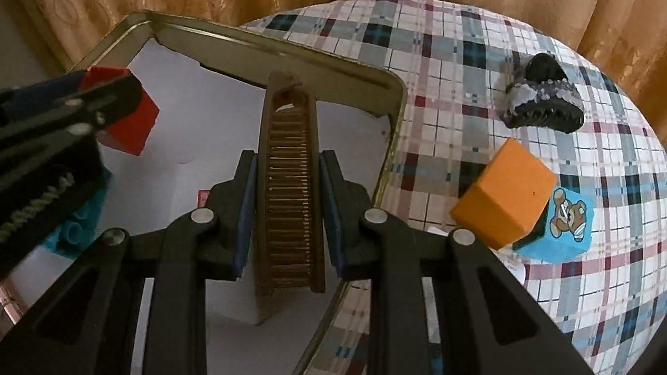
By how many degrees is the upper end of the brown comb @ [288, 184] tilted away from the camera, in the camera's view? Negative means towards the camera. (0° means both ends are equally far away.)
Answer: 22
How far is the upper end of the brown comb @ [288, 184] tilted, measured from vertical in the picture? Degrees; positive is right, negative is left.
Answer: 0
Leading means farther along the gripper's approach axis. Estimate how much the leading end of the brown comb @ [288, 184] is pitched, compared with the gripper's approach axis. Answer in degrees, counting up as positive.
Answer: 37
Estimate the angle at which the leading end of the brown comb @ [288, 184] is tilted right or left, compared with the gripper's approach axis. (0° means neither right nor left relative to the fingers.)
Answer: right by 1°
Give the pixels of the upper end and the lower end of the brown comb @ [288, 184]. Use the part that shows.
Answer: [288, 72] and [287, 295]
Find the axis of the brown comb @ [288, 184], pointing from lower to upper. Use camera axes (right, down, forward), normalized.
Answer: (-0.07, -0.95, 0.31)
